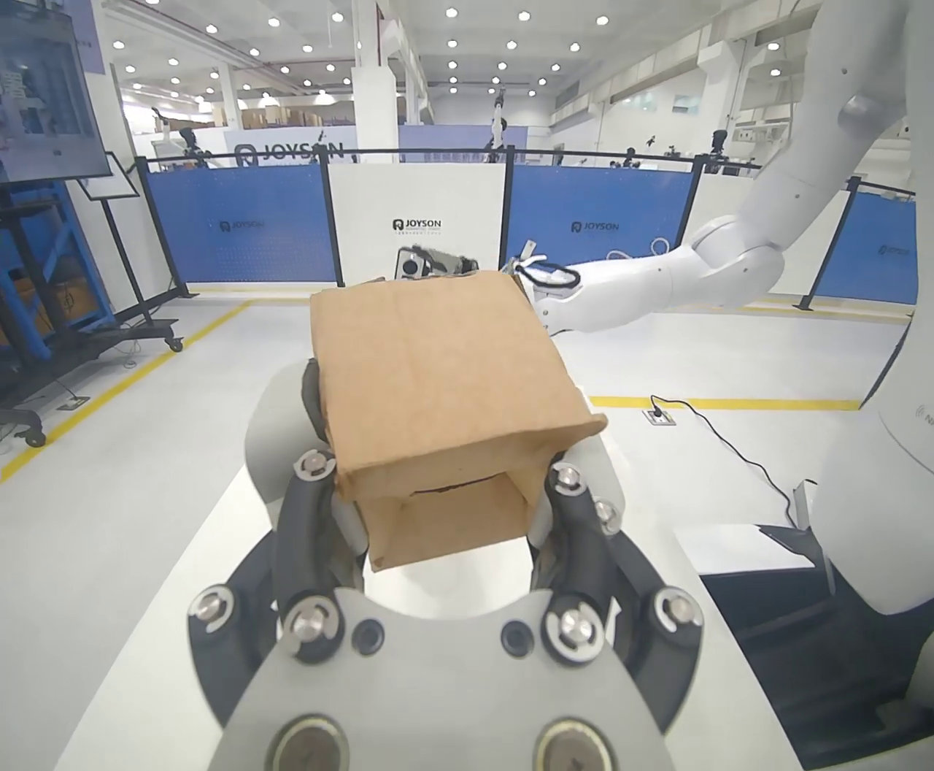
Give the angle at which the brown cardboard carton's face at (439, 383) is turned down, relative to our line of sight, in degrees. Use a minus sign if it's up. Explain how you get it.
Normal (right, down, forward): (0.08, -0.59, -0.80)
Result: -37
